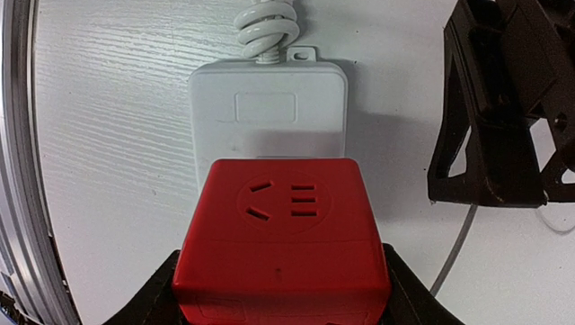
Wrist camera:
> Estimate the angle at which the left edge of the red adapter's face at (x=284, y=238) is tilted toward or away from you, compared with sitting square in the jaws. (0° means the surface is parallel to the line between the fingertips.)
1° toward
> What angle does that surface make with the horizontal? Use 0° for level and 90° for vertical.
80°
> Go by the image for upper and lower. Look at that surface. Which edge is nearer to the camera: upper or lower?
lower
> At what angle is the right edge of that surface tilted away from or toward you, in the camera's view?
0°
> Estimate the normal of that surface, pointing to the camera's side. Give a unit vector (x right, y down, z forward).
x=0.01, y=-0.83, z=-0.56
